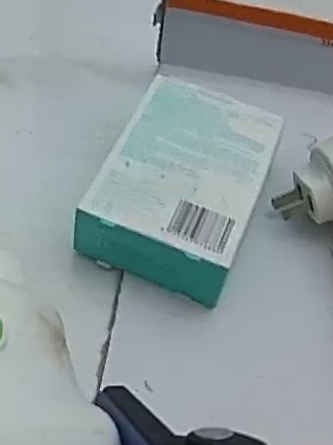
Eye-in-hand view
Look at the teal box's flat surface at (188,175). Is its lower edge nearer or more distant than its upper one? nearer
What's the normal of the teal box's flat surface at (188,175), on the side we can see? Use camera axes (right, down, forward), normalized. x=0.13, y=-0.61, z=-0.78
